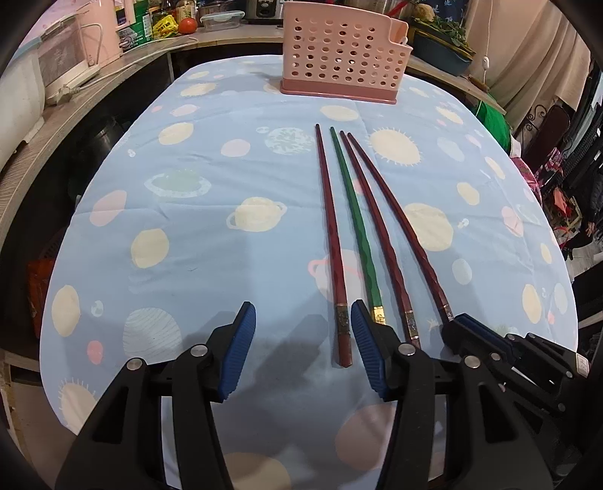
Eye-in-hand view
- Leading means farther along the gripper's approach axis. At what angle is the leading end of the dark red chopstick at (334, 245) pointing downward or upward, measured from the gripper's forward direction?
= Up by 46°
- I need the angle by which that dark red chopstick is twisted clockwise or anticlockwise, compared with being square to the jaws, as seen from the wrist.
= Anticlockwise by 3°
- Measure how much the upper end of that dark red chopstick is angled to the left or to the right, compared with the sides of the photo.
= Left by 7°
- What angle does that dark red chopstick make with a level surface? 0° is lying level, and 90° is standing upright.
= 0°
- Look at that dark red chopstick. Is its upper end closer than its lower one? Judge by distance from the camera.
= No
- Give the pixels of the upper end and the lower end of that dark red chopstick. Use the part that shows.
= (316, 124) and (345, 367)
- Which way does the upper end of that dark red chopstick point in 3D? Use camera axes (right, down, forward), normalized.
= [-0.04, -0.88, 0.48]
